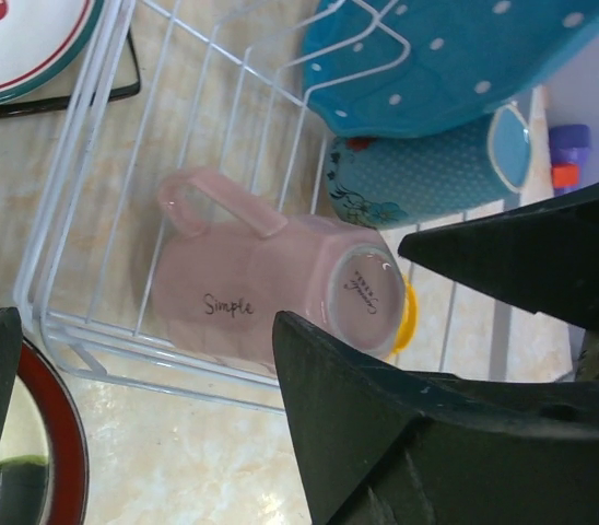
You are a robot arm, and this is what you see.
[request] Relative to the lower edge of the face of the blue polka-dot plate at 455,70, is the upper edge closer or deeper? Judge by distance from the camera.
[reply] deeper
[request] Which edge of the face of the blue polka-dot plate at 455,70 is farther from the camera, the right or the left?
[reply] the left edge
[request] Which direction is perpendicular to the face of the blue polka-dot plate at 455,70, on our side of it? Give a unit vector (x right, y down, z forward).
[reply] (-0.58, -0.32, -0.75)
